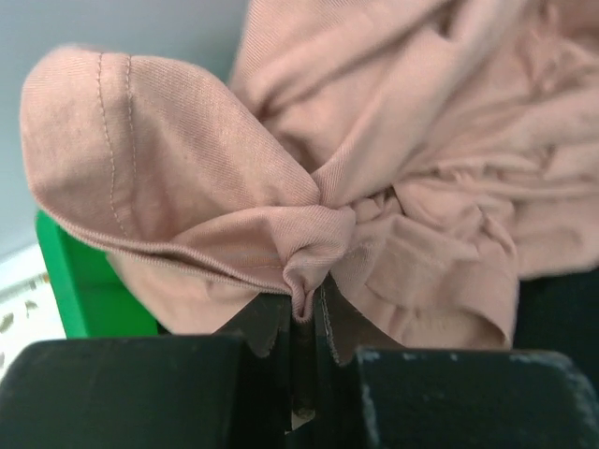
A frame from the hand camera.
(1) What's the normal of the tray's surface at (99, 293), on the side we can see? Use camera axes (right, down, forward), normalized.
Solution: x=0.84, y=-0.44, z=-0.31
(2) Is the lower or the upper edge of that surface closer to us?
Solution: The lower edge.
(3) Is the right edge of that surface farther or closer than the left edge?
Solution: Farther.
